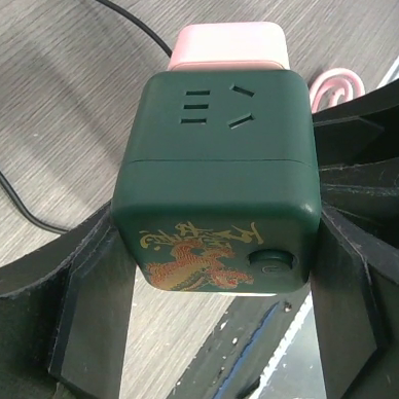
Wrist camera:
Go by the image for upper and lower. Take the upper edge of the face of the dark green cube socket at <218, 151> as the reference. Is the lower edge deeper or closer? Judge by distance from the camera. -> Closer.
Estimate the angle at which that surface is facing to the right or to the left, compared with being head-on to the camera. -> 5 deg left.
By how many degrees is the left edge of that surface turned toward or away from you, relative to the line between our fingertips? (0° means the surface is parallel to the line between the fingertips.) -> 3 deg away.
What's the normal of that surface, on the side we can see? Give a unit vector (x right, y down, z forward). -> (-0.10, -0.56, -0.82)
